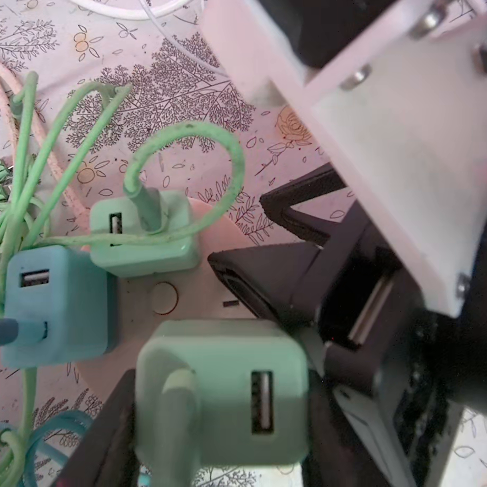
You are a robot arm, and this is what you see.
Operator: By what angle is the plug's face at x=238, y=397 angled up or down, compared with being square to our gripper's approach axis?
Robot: up by 34°
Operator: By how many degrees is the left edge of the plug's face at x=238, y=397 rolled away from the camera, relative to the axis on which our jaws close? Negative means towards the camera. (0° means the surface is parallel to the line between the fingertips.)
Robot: 3
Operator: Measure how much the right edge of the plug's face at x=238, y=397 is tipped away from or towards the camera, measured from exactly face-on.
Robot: towards by 1°
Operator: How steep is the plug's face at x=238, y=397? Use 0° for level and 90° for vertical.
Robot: 12°
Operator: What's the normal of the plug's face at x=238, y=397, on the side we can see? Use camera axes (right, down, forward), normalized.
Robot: (0.01, 0.03, -1.00)
